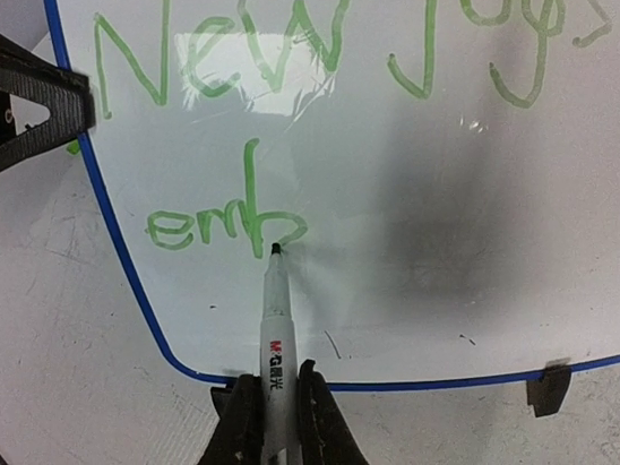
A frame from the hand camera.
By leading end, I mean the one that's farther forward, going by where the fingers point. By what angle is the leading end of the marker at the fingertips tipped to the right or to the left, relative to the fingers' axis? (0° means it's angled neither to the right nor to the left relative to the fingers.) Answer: Left by 2 deg
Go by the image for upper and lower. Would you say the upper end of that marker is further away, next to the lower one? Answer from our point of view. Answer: Yes
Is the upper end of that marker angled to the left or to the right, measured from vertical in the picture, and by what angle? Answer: Left by 3 deg
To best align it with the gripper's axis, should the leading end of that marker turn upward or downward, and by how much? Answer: 0 deg
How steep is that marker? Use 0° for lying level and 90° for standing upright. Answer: 32 deg
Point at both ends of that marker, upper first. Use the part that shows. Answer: 273,243 and 284,464
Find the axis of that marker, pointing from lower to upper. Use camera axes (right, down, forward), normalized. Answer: (-0.11, -0.52, 0.85)
